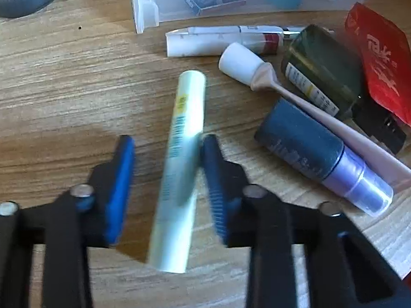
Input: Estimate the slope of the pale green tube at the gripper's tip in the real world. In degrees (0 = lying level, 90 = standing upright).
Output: 0°
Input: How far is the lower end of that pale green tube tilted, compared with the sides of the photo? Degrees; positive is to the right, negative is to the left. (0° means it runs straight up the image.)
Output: -9
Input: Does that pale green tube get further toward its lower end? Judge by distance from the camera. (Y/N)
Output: N
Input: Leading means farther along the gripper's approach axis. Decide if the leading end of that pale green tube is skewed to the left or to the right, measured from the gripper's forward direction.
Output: right
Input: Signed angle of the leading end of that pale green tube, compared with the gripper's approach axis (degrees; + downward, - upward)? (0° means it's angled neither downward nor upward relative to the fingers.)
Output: -34
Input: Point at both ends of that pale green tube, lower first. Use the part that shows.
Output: 163,271 and 195,70
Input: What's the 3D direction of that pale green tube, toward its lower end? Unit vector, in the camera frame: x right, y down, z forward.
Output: x=-0.08, y=0.91, z=-0.42
